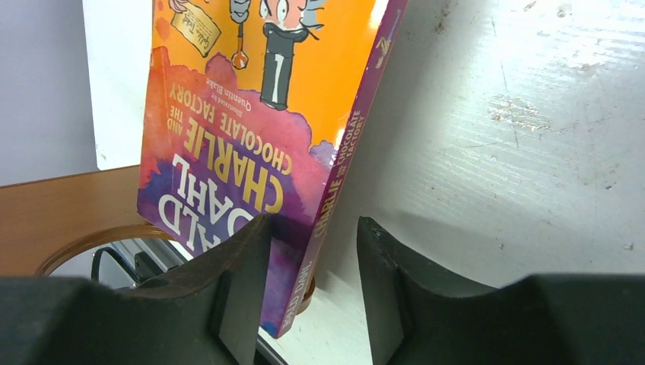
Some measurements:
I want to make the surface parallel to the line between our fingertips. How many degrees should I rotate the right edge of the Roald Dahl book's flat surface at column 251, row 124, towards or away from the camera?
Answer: turn it away from the camera by 34 degrees
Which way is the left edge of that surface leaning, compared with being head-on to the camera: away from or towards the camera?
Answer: away
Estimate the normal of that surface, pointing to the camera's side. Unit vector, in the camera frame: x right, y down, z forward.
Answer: (-0.55, 0.17, -0.82)
